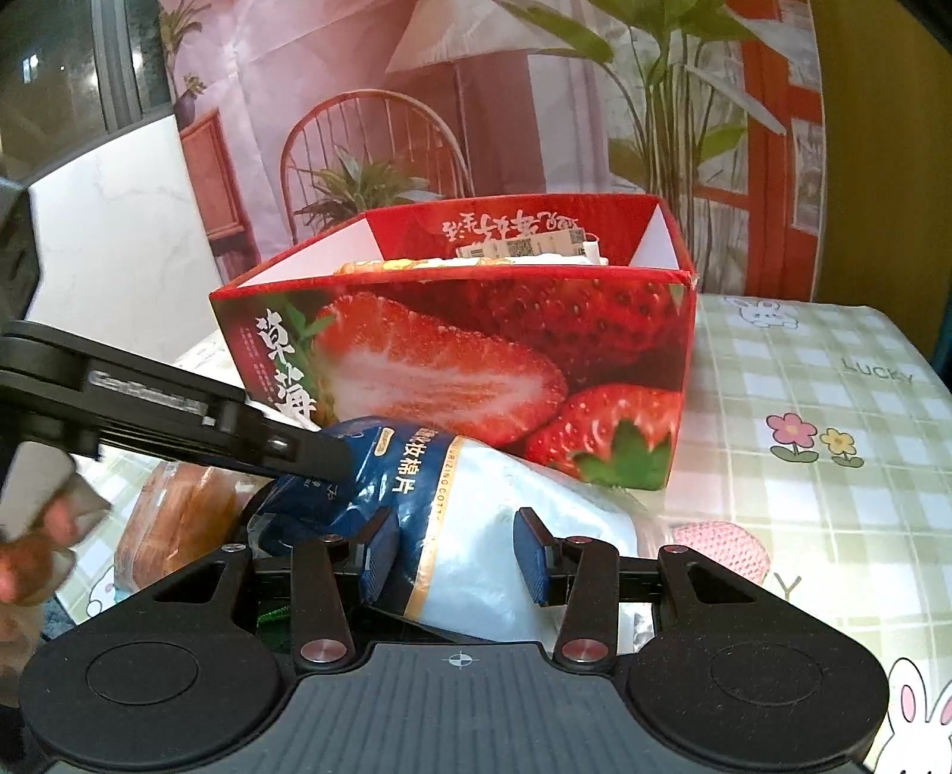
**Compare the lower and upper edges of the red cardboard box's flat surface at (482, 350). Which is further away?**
the lower edge

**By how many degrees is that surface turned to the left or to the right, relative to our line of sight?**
23° to the left

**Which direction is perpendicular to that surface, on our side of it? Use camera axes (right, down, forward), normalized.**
[-0.36, 0.54, -0.76]

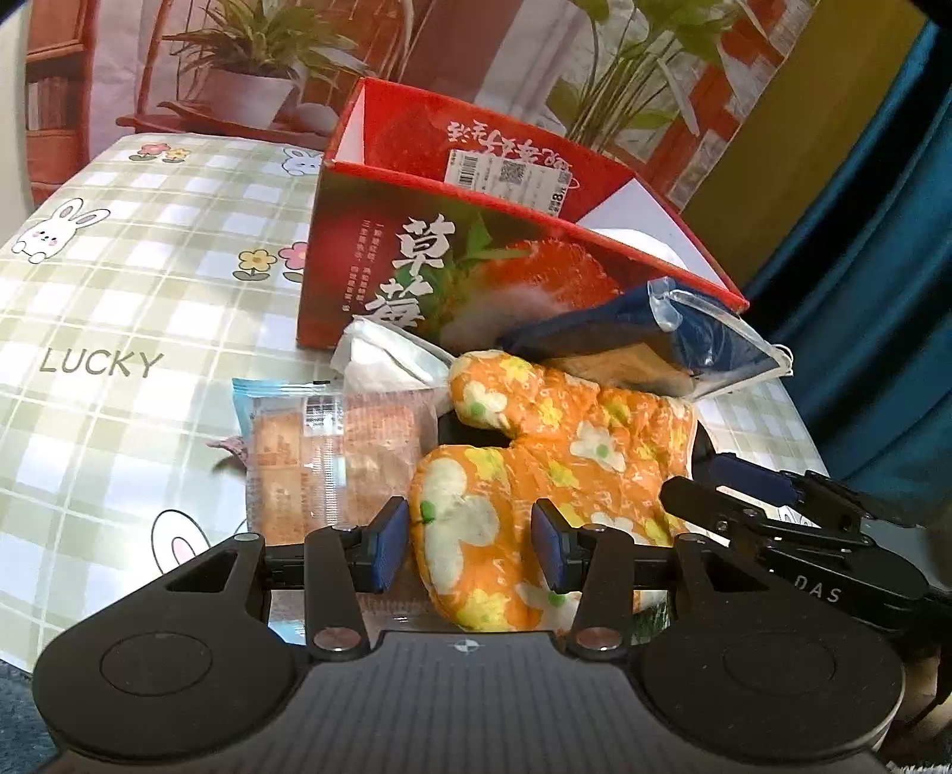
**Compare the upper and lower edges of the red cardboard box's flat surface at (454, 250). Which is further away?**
the lower edge

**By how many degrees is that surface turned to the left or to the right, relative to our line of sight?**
4° to the right

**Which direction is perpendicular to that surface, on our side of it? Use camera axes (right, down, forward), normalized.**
[0.10, 0.76, -0.65]

